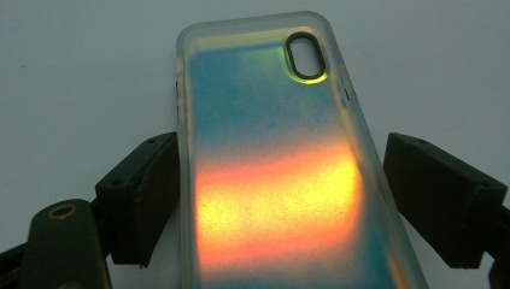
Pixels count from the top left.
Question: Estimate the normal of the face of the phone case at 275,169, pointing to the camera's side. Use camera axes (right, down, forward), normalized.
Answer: (0.00, -0.43, -0.90)

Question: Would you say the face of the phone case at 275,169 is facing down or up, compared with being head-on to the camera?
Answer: Up.

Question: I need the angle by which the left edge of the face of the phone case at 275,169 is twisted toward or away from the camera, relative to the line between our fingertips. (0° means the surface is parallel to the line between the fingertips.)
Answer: 0°.

